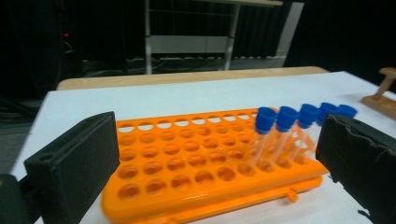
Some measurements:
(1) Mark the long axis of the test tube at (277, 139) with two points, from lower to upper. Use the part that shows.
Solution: (264, 170) and (290, 107)
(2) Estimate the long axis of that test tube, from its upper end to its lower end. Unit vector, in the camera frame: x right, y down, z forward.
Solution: (-0.02, 0.77, 0.64)
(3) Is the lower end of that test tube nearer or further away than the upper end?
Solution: Further away.
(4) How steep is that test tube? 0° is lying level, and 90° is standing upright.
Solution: 82°.
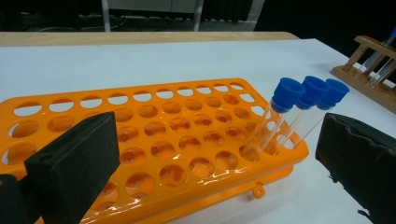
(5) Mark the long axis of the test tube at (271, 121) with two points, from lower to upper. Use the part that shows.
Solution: (247, 159) and (296, 81)
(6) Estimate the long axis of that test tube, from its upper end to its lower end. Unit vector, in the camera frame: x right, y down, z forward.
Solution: (-0.18, 0.71, 0.68)
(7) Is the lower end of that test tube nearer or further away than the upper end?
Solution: Further away.
